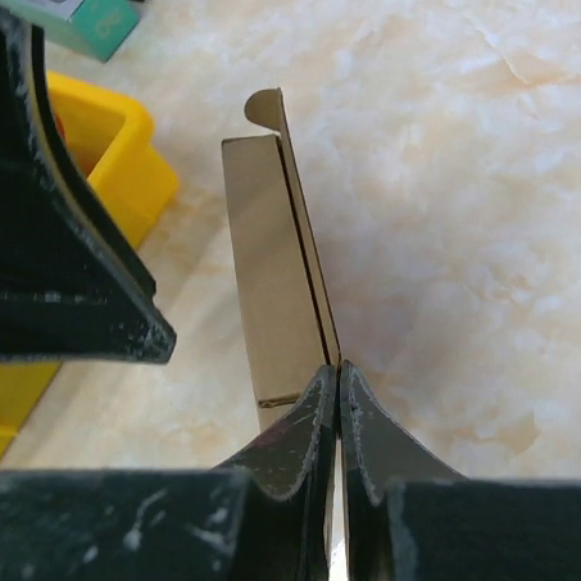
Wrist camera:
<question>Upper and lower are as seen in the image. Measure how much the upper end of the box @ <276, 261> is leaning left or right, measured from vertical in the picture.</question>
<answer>left by 9°</answer>
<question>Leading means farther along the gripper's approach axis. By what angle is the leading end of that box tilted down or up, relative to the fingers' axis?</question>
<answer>up by 11°</answer>
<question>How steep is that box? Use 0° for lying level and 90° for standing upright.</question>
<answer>6°</answer>
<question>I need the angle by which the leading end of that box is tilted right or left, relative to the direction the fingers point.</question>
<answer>left by 12°</answer>
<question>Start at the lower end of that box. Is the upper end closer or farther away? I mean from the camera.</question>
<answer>farther away</answer>
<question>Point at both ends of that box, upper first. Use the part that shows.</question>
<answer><250, 91> and <301, 421></answer>
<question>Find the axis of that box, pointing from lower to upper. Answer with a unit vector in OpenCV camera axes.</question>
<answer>[-0.13, -0.84, 0.53]</answer>
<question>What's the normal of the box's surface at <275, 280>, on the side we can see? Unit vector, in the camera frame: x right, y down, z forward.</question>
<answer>[-0.20, -0.50, -0.84]</answer>
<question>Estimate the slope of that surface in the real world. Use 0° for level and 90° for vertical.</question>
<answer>12°</answer>
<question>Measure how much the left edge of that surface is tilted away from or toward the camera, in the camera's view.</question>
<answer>away from the camera by 15°</answer>
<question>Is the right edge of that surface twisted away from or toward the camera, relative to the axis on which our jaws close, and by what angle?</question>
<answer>toward the camera by 6°</answer>
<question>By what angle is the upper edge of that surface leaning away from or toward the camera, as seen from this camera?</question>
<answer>away from the camera by 32°</answer>
